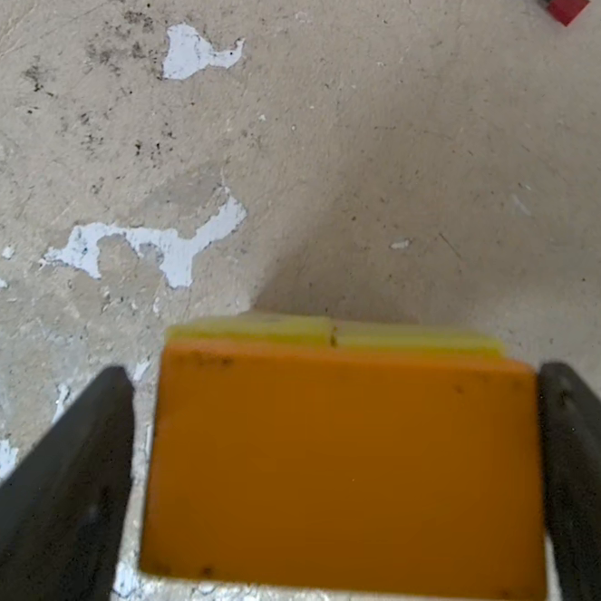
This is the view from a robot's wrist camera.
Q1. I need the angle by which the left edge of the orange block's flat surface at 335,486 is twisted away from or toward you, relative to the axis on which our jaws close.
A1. toward me by 2°

